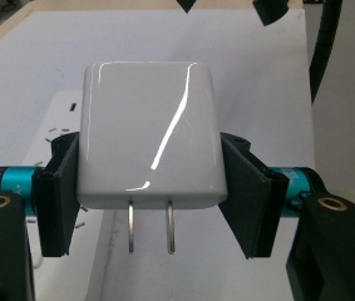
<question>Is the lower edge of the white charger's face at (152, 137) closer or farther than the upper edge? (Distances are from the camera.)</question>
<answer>Closer</answer>
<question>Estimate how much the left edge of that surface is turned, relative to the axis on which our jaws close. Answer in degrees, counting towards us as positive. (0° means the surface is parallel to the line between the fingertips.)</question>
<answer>-4</answer>
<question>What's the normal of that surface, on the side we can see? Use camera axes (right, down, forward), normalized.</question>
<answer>(0.11, -0.40, -0.91)</answer>
